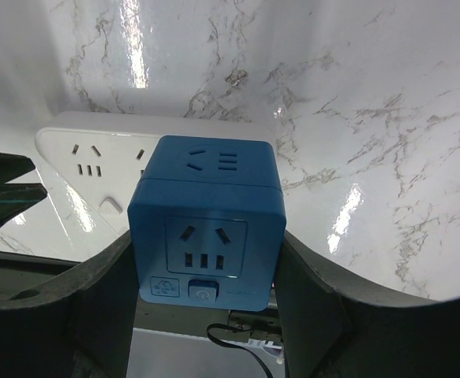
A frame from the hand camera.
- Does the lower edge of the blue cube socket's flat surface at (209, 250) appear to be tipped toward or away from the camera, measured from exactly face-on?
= Away from the camera
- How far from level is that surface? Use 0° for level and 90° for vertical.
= 11 deg
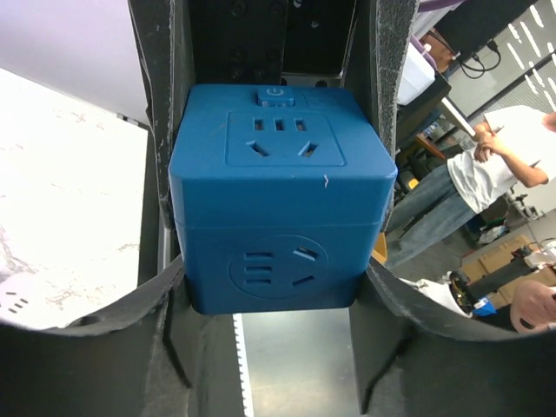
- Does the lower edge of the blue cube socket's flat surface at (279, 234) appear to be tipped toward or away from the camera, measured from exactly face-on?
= Away from the camera
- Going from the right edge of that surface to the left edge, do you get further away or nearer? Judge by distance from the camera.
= Nearer
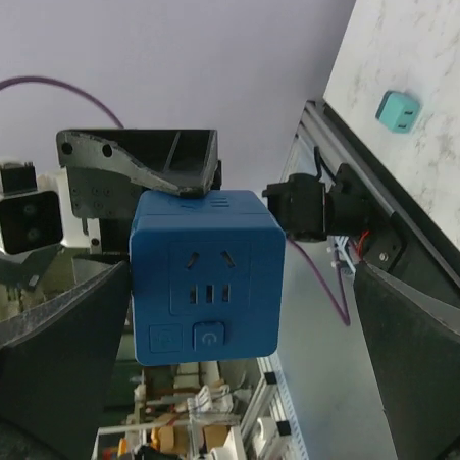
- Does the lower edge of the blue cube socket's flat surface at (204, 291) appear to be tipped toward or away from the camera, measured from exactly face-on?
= Away from the camera
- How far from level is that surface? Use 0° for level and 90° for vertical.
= 83 deg
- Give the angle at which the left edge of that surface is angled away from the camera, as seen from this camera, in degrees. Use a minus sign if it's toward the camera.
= -4
